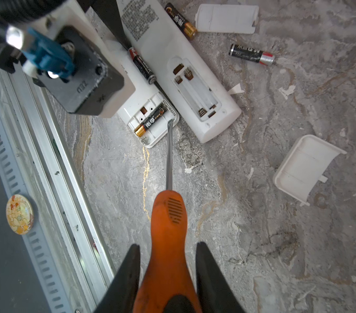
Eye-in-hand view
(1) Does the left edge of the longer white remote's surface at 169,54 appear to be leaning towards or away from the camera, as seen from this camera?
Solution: away
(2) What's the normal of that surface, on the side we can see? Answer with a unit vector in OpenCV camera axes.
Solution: [-0.21, 0.06, -0.98]
